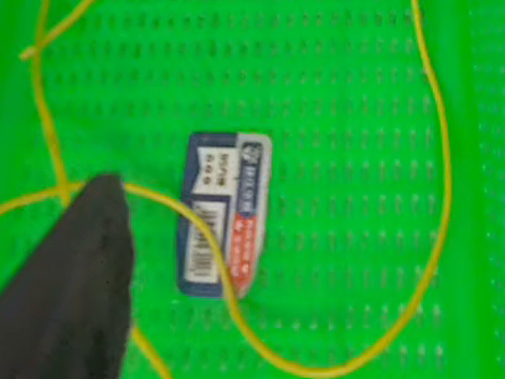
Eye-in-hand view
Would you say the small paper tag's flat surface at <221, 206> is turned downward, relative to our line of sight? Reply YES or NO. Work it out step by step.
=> Normal (right, down, forward): (-0.12, -0.18, -0.98)
Result: NO
